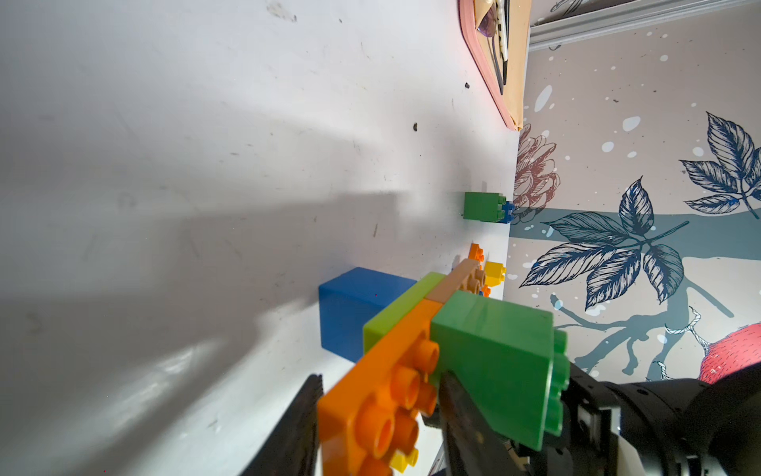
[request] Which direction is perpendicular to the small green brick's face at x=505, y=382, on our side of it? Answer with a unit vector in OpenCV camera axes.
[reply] (-0.45, 0.18, -0.87)
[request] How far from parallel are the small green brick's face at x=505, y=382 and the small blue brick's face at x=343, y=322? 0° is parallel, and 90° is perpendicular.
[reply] 6 deg.
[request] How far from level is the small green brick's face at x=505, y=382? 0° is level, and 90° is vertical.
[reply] 84 deg.
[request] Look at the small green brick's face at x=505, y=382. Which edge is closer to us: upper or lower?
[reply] Upper.
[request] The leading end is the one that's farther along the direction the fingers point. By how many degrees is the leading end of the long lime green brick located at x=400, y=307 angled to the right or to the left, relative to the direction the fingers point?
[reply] 37 deg right.
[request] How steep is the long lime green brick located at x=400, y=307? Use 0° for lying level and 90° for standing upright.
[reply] 4 deg.
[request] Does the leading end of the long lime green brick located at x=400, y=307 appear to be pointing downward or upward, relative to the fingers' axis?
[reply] Down.
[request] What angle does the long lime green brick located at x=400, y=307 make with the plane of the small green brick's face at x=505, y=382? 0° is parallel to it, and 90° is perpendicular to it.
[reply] 79 deg.
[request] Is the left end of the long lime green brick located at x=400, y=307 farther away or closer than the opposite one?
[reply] Closer.
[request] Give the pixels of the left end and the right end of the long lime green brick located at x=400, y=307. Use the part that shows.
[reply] x=358, y=345 and x=441, y=271
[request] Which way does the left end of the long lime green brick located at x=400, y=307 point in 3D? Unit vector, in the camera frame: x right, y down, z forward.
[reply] (-0.59, 0.25, -0.77)
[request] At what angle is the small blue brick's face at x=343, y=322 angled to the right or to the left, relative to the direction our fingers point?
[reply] 23 deg left.
